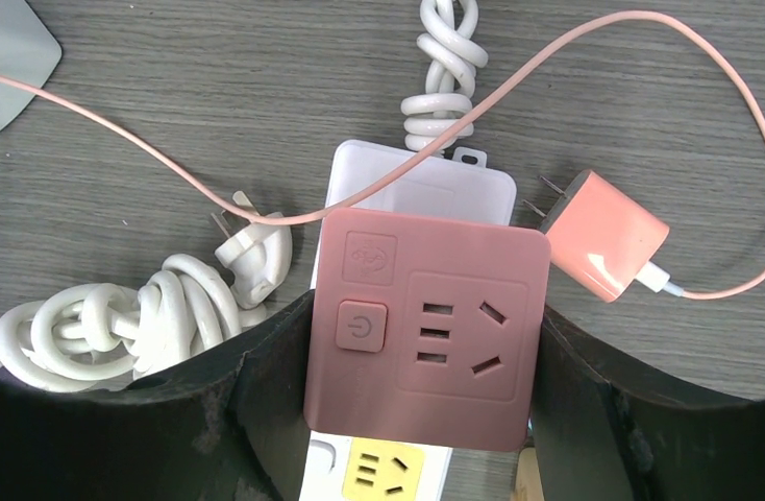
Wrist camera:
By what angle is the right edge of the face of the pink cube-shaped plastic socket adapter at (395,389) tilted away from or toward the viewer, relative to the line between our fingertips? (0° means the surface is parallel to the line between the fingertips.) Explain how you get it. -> Normal (right, down, forward): x=-0.11, y=0.08, z=-0.99
Line between the fingertips: x=0.99, y=0.01, z=-0.11
Result: 0°
